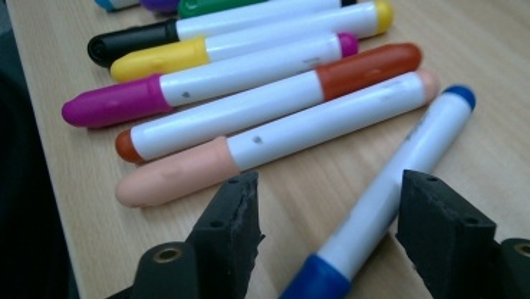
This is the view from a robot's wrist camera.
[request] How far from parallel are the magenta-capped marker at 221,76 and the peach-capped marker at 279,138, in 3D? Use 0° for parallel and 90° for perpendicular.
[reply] 6°.
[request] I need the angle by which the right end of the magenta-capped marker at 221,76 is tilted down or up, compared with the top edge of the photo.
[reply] Up by 15°.
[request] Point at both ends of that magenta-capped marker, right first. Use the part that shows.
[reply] 357,40 and 64,119
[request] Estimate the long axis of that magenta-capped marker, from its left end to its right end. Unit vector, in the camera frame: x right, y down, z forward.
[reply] (0.96, -0.27, -0.06)
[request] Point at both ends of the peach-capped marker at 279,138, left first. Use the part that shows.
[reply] 117,199 and 436,80
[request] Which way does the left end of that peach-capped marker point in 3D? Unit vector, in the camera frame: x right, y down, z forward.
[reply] (-0.94, 0.35, 0.00)
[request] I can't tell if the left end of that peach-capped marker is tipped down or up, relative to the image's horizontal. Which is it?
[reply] Down.
